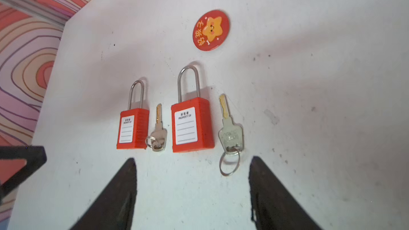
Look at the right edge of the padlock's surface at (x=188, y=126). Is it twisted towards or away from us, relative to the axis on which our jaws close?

Towards.

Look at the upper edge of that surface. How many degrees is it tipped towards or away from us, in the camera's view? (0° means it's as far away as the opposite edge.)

Away by 6 degrees.

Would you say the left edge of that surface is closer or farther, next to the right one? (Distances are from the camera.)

Farther.

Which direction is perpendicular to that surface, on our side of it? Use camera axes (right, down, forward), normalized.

(-0.55, -0.11, -0.83)

